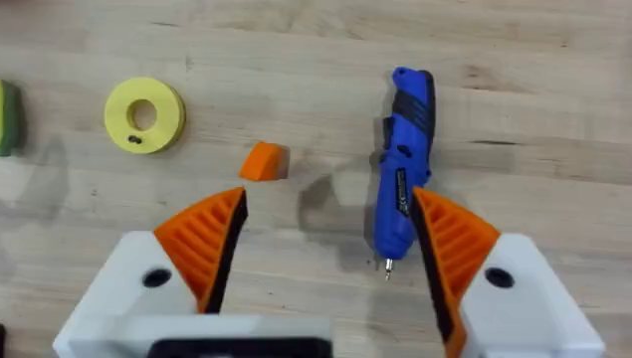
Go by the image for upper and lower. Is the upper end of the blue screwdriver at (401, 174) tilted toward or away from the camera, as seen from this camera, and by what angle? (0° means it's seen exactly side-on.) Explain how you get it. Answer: Ends: upper (418, 68); lower (384, 279)
Axis, lower to upper (right, down, forward): [0.17, -0.99, 0.02]
Result: away by 4°
